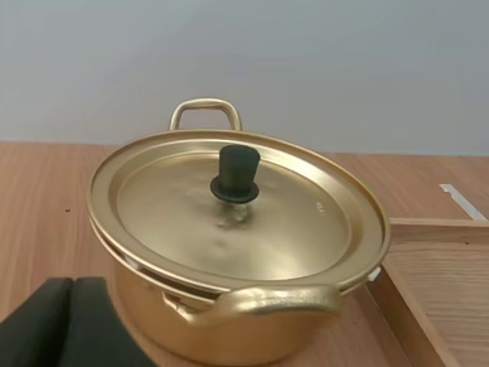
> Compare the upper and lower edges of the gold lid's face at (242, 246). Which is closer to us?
lower
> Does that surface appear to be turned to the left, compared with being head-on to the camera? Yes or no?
no
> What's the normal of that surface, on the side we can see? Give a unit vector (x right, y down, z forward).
x=0.16, y=-0.86, z=-0.48
